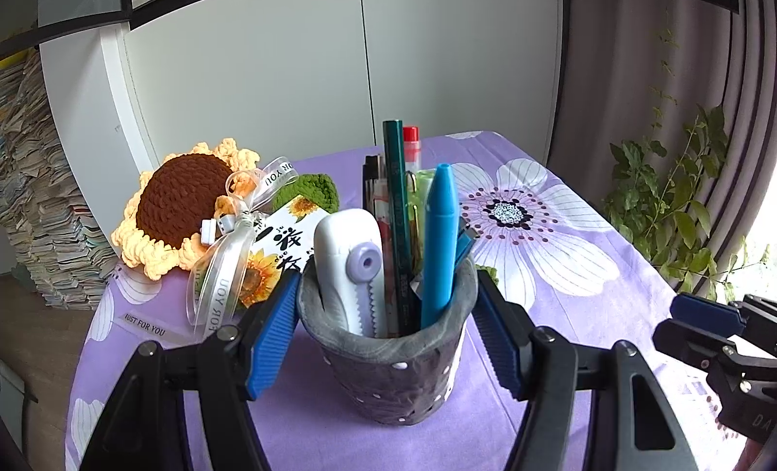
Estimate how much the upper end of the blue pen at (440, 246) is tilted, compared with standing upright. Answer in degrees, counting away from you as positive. 9
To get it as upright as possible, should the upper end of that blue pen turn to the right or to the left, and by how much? Turn it 1° to the left.
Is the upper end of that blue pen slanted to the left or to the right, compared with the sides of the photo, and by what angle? 5° to the right.
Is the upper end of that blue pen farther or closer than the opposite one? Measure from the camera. Closer.
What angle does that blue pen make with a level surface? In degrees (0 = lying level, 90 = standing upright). 81°.
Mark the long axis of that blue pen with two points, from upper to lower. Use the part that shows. (445, 163) and (432, 329)
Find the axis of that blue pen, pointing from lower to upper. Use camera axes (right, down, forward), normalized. (-0.03, -0.84, -0.54)
